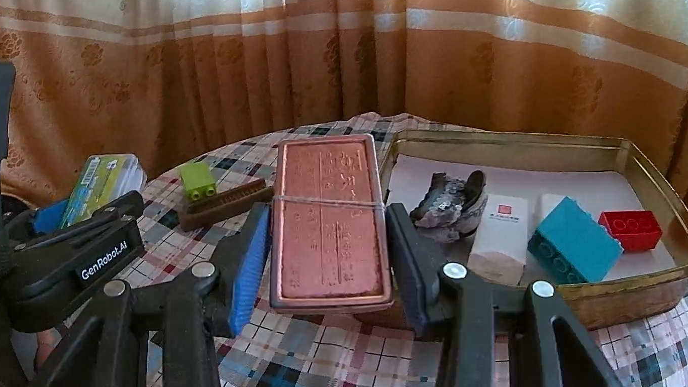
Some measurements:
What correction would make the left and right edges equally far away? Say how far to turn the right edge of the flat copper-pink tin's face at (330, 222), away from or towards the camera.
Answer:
Turn it 4° away from the camera.
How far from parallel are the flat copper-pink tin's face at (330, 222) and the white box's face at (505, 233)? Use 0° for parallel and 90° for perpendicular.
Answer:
26°.
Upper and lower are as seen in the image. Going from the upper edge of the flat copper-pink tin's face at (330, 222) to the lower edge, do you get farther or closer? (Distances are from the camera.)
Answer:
Closer.
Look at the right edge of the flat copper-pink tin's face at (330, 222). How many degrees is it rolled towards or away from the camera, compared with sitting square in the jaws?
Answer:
5° towards.
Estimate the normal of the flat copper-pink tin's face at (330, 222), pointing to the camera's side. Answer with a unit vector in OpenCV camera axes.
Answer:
x=-0.03, y=-0.49, z=-0.87
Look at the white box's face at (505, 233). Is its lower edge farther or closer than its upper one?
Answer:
Closer.
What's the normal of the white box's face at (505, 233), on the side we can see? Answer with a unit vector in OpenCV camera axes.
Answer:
x=-0.05, y=-0.82, z=-0.57
